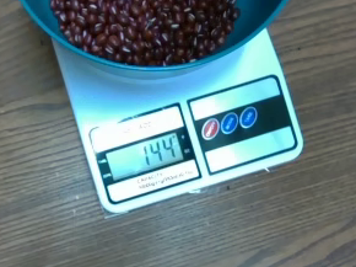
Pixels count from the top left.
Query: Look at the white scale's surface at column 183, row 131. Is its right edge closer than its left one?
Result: no
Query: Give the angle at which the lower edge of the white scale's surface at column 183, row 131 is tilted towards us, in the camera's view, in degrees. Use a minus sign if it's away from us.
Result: 6
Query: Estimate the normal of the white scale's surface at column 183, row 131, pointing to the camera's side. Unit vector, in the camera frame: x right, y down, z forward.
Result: x=0.15, y=-0.10, z=-0.98
